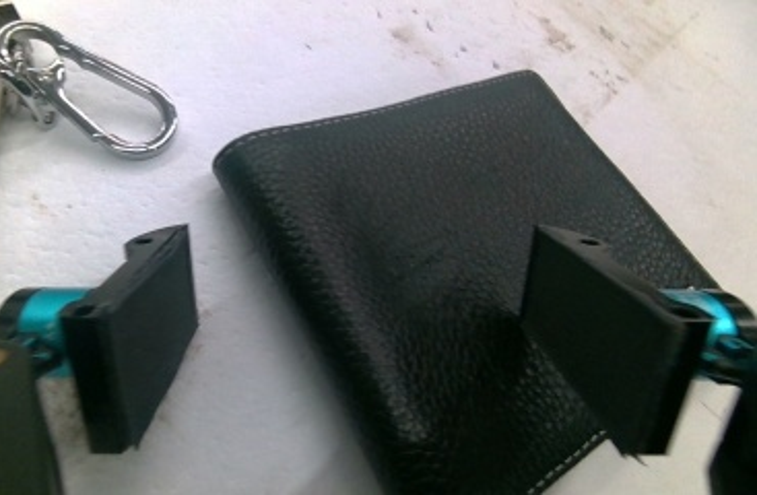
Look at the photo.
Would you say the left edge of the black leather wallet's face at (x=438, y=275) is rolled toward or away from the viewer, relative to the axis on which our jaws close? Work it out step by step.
Normal (right, down, forward): [0.34, -0.43, -0.83]
Line between the fingertips: [0.99, 0.00, 0.13]
Result: toward

